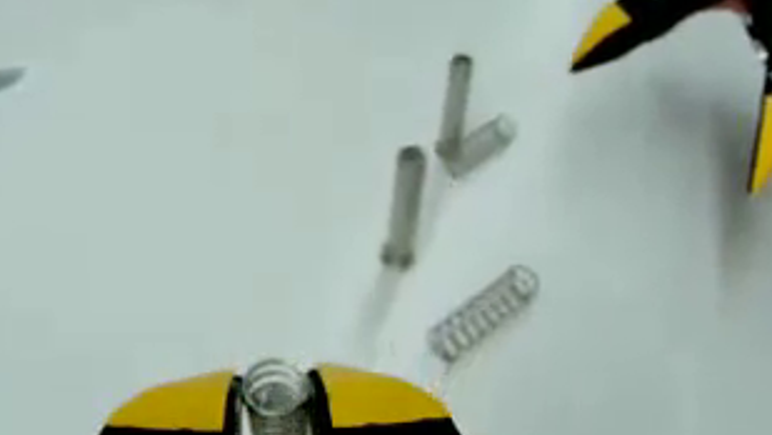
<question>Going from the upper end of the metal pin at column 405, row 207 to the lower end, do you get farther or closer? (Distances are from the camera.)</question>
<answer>Farther</answer>
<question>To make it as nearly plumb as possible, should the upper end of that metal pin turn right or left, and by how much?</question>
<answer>Turn it 1° right</answer>
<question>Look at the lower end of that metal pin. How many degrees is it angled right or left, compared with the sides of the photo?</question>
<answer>8° left</answer>
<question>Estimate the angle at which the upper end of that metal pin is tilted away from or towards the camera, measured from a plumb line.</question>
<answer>1° away</answer>
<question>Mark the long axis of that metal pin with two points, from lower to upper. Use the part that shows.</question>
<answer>column 396, row 267 and column 413, row 146</answer>
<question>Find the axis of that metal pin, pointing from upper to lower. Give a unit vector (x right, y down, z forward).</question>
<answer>(-0.08, 0.72, 0.69)</answer>
